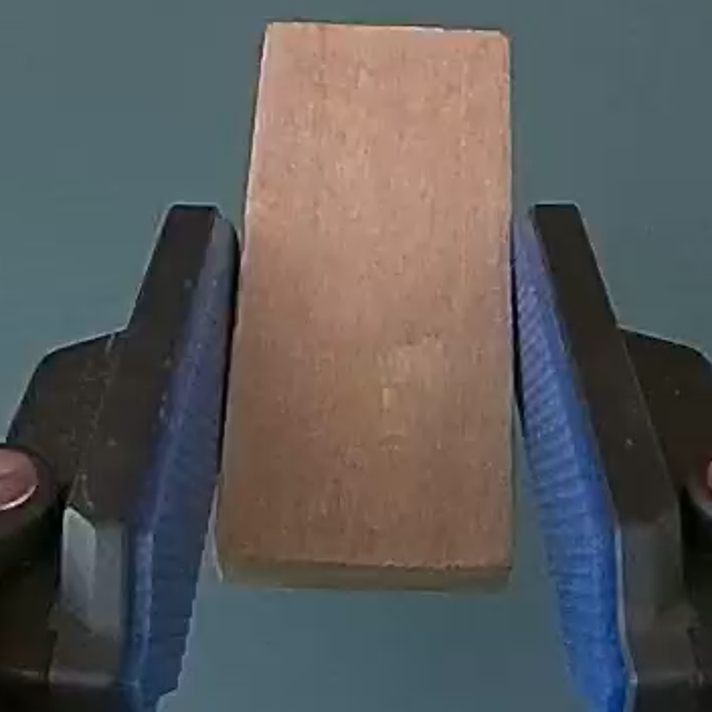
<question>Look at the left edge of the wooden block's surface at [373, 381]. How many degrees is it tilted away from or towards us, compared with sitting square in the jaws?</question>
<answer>0 degrees</answer>
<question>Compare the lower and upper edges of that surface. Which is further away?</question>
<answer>Upper</answer>
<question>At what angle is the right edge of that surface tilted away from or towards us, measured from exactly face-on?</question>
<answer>1 degree away</answer>
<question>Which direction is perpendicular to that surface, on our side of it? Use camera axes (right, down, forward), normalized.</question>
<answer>x=0.00, y=-0.22, z=-0.98</answer>
